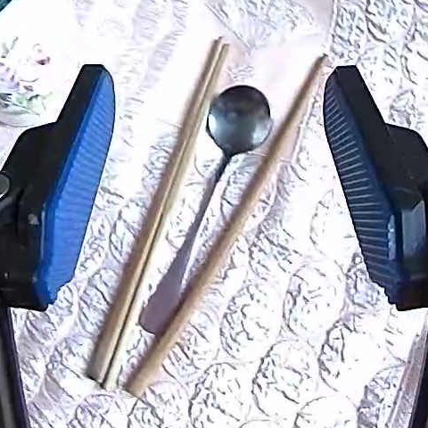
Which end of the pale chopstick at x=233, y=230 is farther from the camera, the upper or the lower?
upper
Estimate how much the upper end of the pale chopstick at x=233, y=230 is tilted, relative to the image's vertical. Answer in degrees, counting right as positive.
30
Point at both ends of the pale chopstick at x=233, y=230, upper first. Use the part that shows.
x=324, y=57 and x=130, y=393
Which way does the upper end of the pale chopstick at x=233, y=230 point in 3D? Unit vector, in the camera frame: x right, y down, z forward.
[0.48, -0.86, 0.18]
